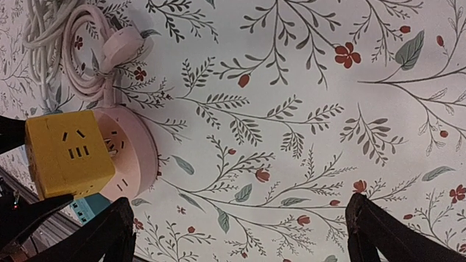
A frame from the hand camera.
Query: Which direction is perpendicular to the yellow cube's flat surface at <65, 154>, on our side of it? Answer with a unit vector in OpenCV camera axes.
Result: x=0.65, y=-0.47, z=-0.60
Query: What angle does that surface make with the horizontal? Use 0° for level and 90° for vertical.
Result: 79°
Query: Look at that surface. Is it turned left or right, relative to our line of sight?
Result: right
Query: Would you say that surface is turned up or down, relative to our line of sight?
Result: up
